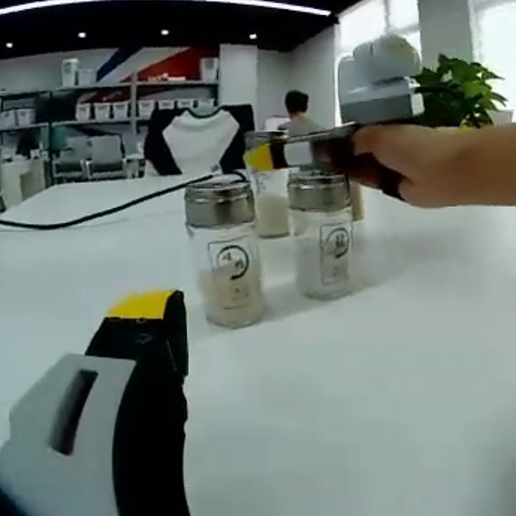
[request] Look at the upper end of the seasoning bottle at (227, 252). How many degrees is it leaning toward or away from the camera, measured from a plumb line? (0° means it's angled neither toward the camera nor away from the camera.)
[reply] away by 4 degrees
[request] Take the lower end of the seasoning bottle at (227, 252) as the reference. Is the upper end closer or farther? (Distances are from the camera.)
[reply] closer
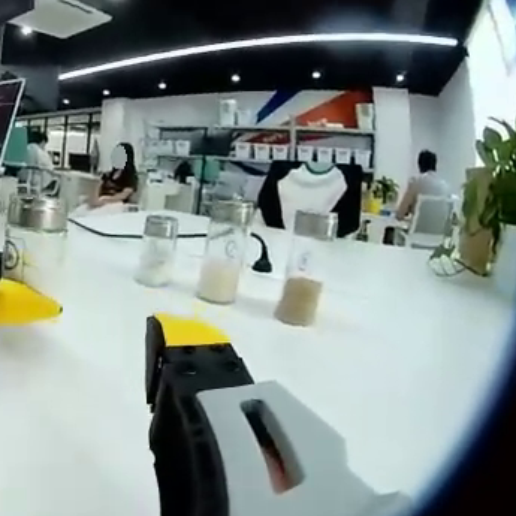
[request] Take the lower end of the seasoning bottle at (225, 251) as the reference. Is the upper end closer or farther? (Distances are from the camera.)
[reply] closer
